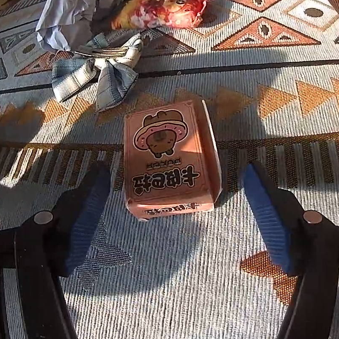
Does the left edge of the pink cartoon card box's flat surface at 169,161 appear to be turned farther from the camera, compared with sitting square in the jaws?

yes

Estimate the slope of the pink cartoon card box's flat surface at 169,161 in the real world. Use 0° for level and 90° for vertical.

1°

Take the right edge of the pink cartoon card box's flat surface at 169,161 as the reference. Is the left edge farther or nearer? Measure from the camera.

farther

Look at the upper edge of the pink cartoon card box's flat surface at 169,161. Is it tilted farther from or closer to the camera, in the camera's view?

farther from the camera

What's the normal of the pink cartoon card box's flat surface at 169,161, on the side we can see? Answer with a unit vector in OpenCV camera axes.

x=-0.23, y=-0.38, z=-0.90

